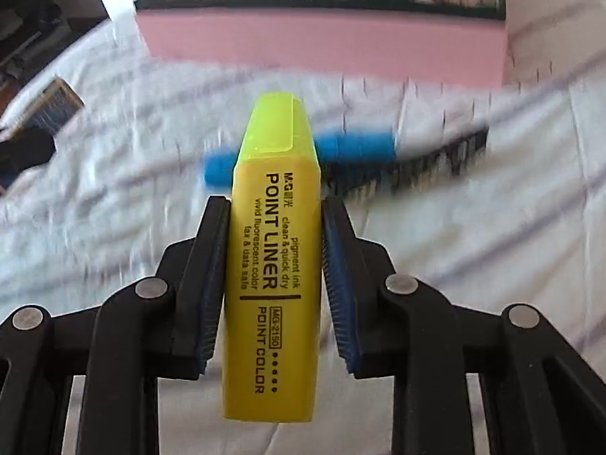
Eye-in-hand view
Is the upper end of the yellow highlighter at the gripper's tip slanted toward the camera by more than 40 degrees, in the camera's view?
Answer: no
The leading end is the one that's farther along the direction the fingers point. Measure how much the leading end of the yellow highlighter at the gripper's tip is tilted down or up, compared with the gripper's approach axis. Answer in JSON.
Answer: {"direction": "up", "degrees": 39}
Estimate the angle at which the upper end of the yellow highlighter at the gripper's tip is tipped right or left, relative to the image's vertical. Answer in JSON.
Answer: {"direction": "right", "degrees": 2}
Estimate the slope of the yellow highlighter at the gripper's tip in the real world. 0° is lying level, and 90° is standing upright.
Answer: 14 degrees
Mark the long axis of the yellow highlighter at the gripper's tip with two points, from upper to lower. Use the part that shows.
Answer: (280, 92) and (267, 421)
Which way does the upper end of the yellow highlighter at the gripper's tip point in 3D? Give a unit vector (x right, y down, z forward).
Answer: x=0.00, y=-0.95, z=0.33
